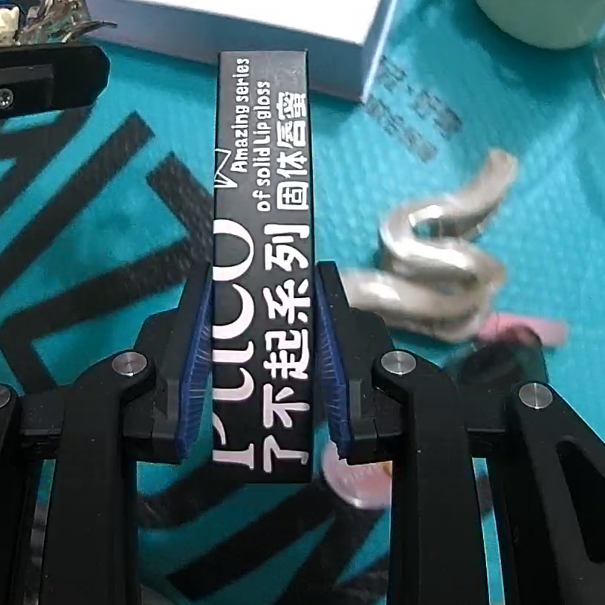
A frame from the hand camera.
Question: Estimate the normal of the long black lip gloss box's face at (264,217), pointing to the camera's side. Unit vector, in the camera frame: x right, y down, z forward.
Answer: (0.03, 0.03, -1.00)

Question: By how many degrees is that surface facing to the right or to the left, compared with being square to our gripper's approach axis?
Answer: Left by 4 deg

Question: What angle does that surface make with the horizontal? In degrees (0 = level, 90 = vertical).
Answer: 9 deg

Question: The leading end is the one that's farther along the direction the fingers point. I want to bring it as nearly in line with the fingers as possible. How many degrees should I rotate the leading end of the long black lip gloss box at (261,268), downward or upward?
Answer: Turn it down by 57 deg

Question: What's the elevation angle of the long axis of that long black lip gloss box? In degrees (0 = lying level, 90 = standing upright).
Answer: 0 deg

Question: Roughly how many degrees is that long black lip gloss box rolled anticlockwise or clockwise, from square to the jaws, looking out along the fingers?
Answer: 0 deg

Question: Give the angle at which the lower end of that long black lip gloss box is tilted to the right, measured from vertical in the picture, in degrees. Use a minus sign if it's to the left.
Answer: 0

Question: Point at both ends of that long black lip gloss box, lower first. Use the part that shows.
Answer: (262,482) and (261,51)

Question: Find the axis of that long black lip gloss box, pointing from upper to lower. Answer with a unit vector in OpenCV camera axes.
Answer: (0.01, 1.00, 0.02)

